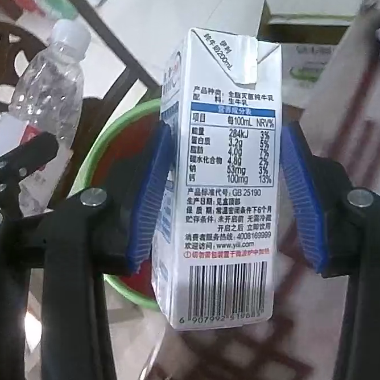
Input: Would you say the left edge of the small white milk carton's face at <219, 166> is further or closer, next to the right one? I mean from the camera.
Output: closer
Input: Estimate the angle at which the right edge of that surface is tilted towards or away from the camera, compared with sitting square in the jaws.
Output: away by 19°
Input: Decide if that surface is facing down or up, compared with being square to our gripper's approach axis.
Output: up
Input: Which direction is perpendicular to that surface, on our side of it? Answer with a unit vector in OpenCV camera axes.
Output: x=0.23, y=0.01, z=-0.97
